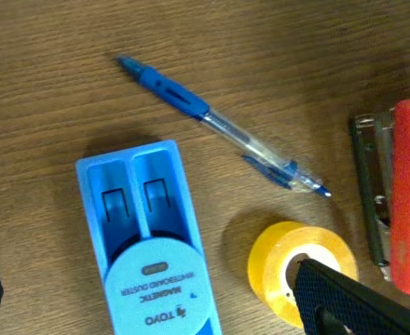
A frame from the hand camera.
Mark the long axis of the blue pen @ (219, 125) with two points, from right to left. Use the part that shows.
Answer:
(326, 201) and (118, 55)
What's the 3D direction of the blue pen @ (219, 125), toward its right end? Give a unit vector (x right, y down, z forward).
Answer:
[0.80, 0.55, 0.23]
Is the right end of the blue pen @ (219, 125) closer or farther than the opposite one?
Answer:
Farther.
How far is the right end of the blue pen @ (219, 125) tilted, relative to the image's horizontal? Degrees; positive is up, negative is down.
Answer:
-35
